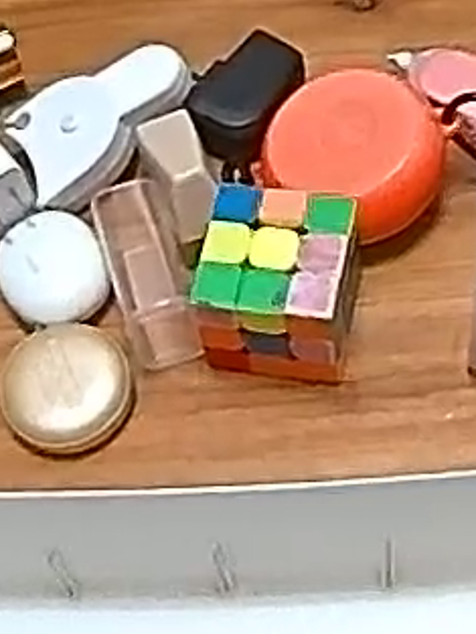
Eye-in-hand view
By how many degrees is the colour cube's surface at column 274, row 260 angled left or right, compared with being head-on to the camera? left by 7°
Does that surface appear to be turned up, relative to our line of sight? yes
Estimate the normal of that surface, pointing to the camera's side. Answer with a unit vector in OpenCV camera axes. (-0.13, -0.46, -0.88)
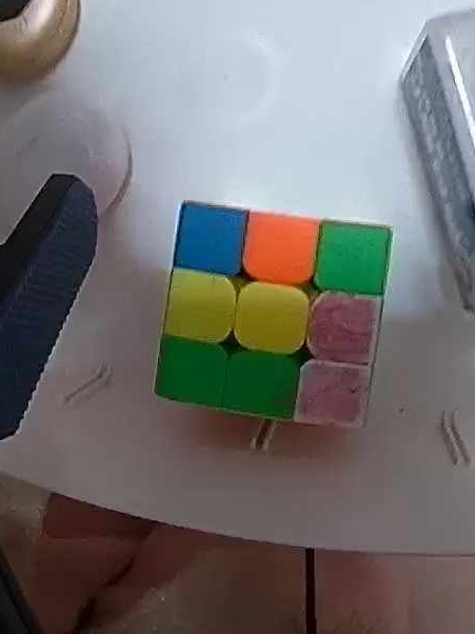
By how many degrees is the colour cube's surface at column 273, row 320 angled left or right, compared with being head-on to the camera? left by 6°
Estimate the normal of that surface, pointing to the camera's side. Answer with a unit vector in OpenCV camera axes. (-0.16, 0.13, -0.98)
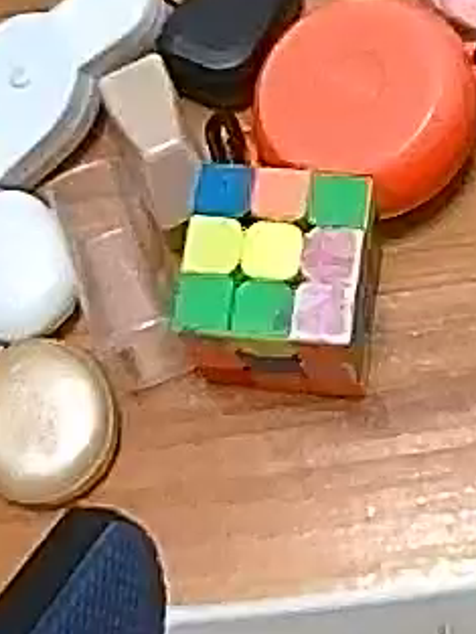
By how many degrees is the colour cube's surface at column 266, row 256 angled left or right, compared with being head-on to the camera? left by 9°
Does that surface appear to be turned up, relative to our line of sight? yes
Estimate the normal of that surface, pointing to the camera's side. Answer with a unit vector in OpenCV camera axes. (-0.17, -0.33, -0.93)
